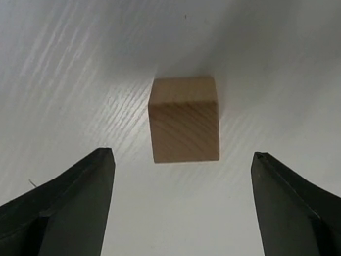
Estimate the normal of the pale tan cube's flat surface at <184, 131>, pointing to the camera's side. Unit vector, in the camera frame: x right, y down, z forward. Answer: (-0.02, 0.44, -0.90)
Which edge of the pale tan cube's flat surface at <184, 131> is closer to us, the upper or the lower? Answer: Upper
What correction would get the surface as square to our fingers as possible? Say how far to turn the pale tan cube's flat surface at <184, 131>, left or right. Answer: 0 degrees
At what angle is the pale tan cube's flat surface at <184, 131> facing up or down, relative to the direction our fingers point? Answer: 26 degrees up
